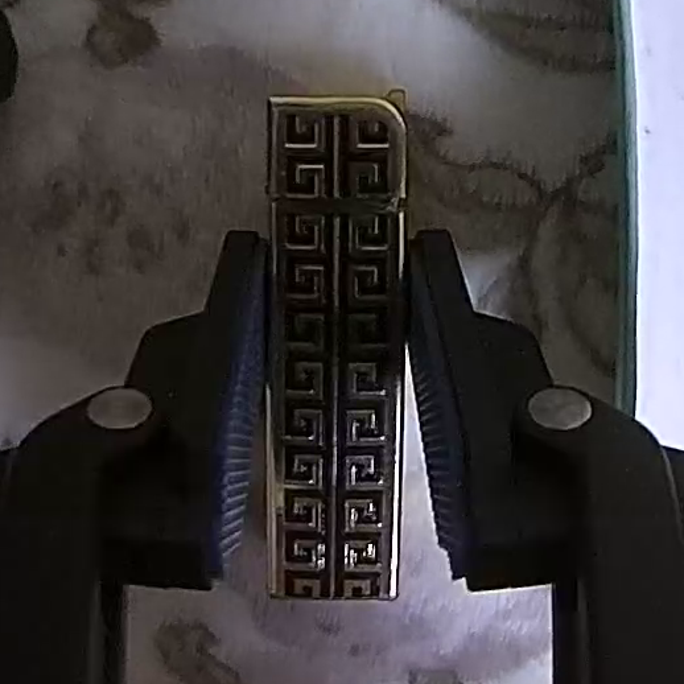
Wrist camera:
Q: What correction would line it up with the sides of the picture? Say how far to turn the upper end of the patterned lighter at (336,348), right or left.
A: 0 deg
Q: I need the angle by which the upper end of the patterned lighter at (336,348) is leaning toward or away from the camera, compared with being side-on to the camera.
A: Toward the camera by 18 deg
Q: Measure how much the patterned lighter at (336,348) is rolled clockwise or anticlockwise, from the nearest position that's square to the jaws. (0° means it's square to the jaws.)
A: Anticlockwise by 1 deg
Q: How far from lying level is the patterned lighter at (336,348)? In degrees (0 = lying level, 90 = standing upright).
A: 4 deg
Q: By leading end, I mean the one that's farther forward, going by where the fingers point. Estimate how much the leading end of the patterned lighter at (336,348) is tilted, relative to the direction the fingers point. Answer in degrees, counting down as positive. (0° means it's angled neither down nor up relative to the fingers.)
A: -70
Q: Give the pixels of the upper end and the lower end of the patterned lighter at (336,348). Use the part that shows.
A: (334,91) and (337,601)
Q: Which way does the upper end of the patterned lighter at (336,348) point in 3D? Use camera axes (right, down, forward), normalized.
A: (-0.01, -0.96, -0.28)
